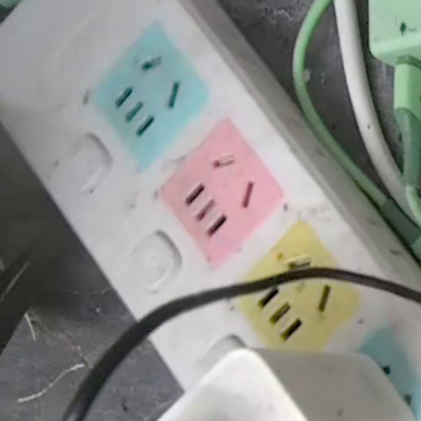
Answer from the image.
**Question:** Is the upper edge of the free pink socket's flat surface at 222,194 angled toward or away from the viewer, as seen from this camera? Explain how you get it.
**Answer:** Normal (right, down, forward): x=-0.64, y=-0.16, z=-0.75
Result: Away from the viewer.

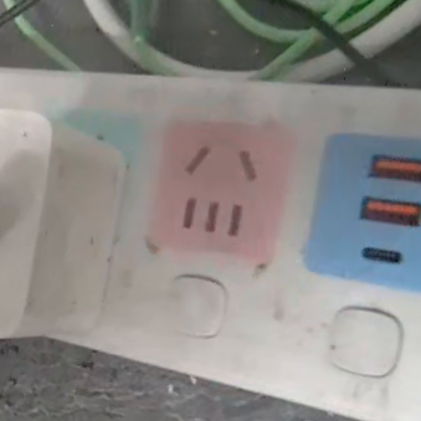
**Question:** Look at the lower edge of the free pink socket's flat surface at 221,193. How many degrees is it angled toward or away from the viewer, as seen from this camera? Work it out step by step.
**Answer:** Normal (right, down, forward): x=-0.27, y=-0.08, z=-0.96
Result: Toward the viewer by 5 degrees.

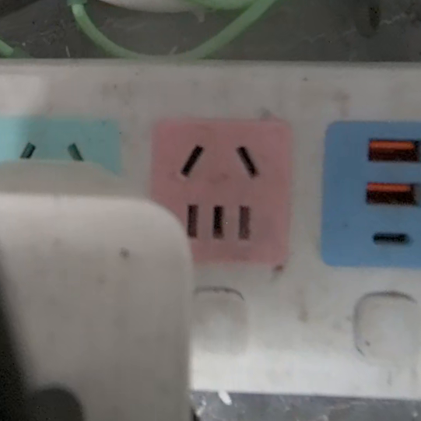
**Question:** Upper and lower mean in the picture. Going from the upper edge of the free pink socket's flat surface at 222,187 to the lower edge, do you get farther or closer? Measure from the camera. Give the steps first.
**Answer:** Normal (right, down, forward): x=0.23, y=0.25, z=-0.94
Result: Farther.

